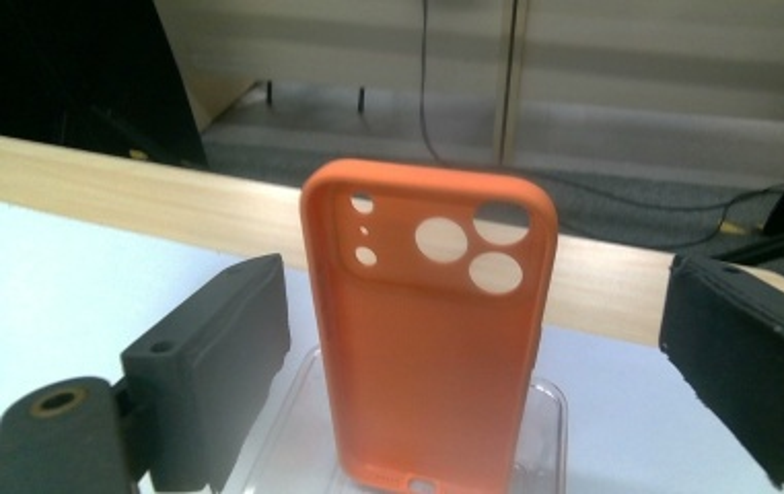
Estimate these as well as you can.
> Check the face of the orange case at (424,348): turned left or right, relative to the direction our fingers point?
left
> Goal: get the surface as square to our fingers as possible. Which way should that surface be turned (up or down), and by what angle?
turn it up by 13 degrees
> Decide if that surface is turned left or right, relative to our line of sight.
left
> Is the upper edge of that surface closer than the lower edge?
yes
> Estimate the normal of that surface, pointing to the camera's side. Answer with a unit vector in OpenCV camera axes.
[-0.28, 0.51, -0.82]
